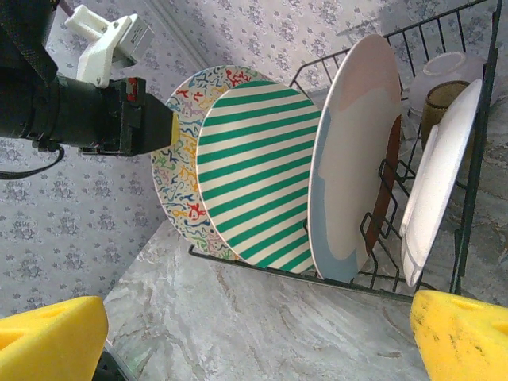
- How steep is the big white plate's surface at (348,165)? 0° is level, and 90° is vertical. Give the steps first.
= Normal (right, down, forward): [0.79, 0.17, -0.59]
Up: [-0.57, -0.63, -0.53]
Result: 76 deg
